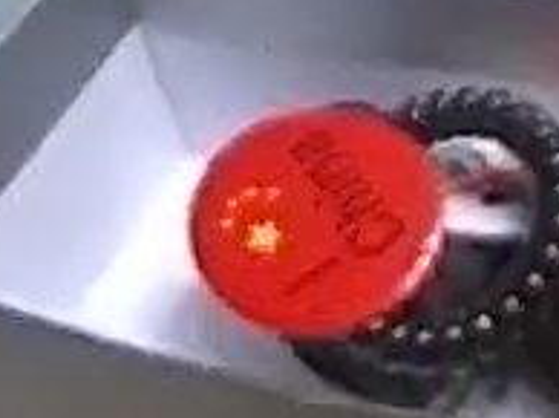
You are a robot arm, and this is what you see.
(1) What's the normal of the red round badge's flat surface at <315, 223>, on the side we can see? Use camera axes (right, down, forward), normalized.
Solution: x=-0.33, y=-0.38, z=-0.86
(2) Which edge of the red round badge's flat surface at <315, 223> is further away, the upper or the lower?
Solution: the upper edge
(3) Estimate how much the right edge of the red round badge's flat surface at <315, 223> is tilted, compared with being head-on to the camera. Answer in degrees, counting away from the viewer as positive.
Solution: -20
